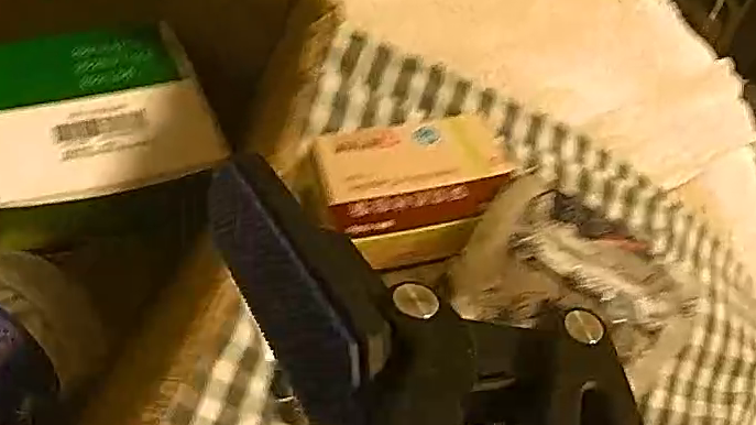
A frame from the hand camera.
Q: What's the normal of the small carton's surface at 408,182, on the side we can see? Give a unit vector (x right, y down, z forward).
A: [0.21, -0.65, -0.73]
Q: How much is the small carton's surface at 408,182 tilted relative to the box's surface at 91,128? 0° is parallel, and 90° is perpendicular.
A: 18 deg
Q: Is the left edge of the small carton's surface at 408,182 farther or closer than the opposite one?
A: closer
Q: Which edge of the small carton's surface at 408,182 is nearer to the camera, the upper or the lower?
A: lower
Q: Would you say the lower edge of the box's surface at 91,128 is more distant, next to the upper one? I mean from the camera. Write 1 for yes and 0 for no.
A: 0
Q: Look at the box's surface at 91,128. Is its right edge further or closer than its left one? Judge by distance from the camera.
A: further
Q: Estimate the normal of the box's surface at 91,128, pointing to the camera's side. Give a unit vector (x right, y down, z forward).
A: [0.44, -0.46, -0.77]
